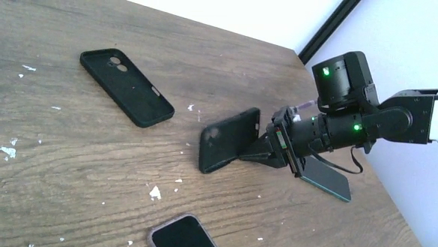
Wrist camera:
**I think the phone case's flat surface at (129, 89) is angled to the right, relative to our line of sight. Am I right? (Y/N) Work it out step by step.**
Normal (right, down, forward): [0.46, -0.65, -0.61]
Result: Y

